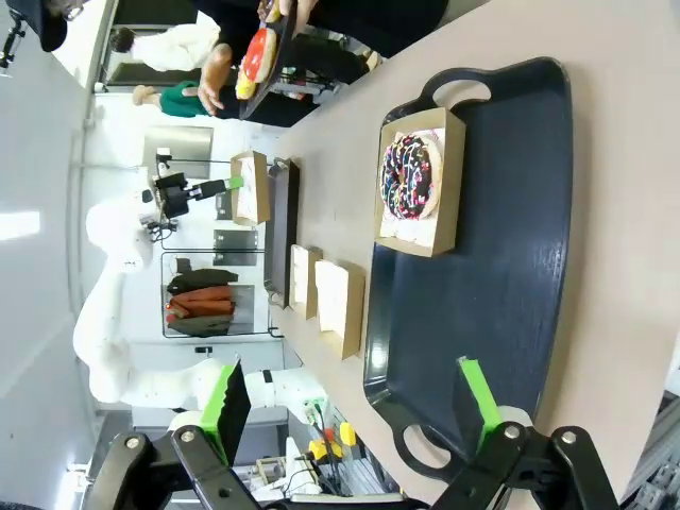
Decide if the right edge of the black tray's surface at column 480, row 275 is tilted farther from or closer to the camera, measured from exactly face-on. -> Closer to the camera
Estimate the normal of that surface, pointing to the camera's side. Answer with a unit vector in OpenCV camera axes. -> [-0.93, -0.01, -0.38]
